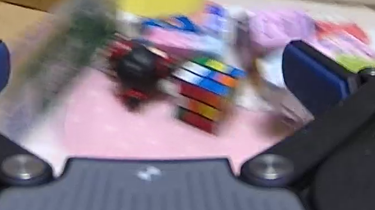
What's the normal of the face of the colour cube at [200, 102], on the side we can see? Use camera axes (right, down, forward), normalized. x=-0.43, y=0.41, z=-0.80
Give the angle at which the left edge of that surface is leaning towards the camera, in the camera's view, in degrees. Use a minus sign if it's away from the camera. -26
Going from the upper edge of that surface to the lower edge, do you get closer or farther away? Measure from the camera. farther away
